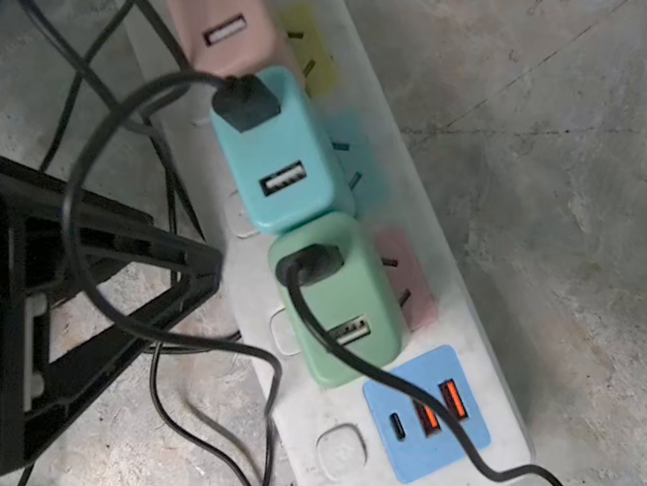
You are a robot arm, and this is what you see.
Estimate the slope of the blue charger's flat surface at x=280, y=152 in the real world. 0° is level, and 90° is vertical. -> 3°
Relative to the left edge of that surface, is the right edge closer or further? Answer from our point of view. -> closer
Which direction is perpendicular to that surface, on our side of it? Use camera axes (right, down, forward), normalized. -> x=-0.10, y=-0.06, z=-0.99
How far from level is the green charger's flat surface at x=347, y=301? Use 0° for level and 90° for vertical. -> 3°
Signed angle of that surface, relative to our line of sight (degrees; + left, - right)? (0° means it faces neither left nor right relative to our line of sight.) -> 4
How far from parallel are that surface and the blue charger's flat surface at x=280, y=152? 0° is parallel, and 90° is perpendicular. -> 1°
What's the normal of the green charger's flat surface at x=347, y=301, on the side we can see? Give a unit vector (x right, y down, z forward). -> x=-0.12, y=-0.05, z=-0.99
